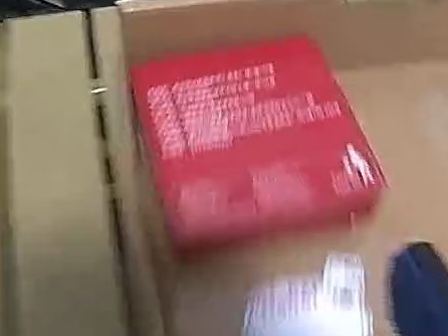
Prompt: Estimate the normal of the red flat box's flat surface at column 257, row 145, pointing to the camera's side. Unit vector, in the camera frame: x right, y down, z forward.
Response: x=0.06, y=-0.54, z=-0.84

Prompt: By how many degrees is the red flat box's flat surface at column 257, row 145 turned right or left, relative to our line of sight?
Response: 7 degrees right

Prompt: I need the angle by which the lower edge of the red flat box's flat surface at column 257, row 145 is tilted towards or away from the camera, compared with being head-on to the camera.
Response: 35 degrees towards

